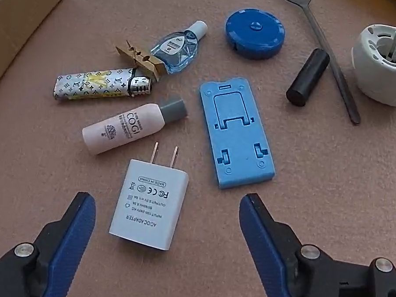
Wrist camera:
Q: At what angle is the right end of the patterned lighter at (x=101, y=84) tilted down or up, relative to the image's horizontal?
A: 6° up
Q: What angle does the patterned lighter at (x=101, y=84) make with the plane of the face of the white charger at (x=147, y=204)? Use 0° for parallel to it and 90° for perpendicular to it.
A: 1°
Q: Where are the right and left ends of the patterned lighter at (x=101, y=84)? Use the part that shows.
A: (x=151, y=80) and (x=53, y=89)
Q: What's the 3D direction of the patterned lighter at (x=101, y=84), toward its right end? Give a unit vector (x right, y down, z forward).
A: [1.00, -0.04, -0.01]
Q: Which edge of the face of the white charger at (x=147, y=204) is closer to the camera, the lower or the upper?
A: lower
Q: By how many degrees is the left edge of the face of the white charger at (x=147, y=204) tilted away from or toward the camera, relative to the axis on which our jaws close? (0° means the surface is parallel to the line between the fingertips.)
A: 7° away
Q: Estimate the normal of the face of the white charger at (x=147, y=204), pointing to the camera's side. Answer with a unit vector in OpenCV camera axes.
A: [0.00, -0.34, -0.94]
